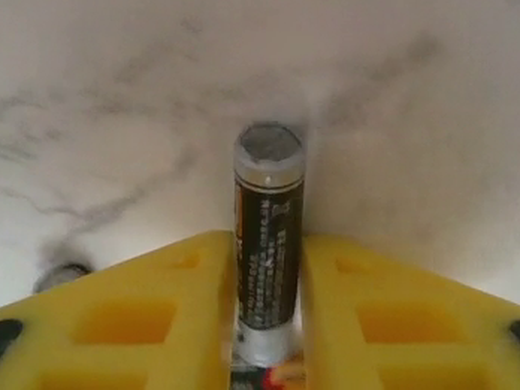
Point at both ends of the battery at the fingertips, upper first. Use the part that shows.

<270, 123> and <263, 366>

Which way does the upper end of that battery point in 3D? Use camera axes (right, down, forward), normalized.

(0.01, -0.75, -0.66)

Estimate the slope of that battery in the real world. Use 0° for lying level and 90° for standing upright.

3 degrees.

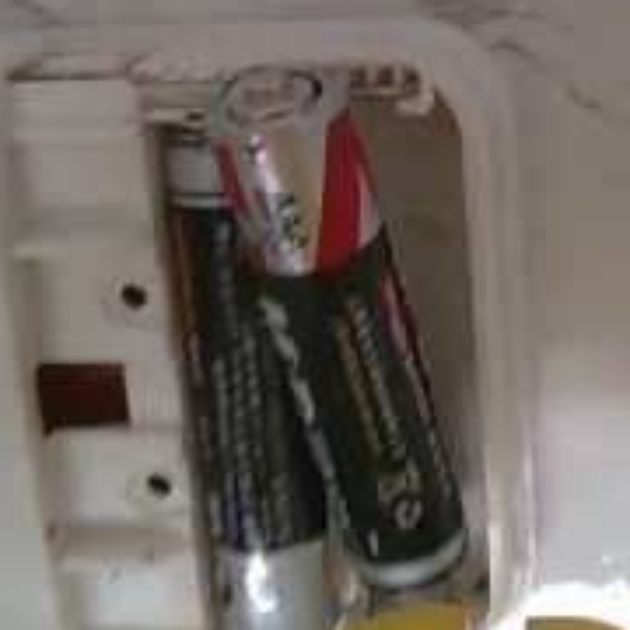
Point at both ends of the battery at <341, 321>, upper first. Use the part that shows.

<264, 66> and <422, 585>

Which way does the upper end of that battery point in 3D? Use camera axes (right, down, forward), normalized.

(-0.27, -0.87, -0.41)

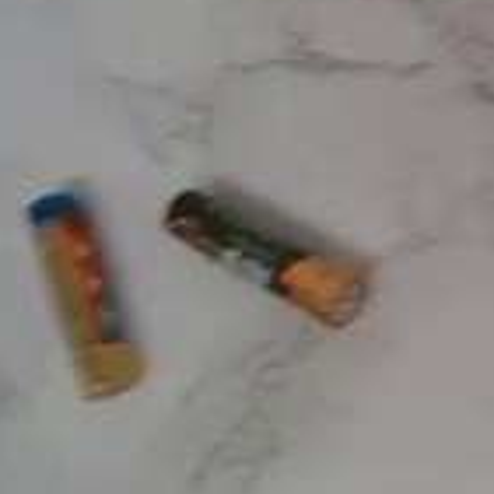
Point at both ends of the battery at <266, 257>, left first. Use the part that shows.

<167, 206> and <362, 307>

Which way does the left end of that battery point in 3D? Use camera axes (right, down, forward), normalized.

(-0.74, -0.40, 0.54)

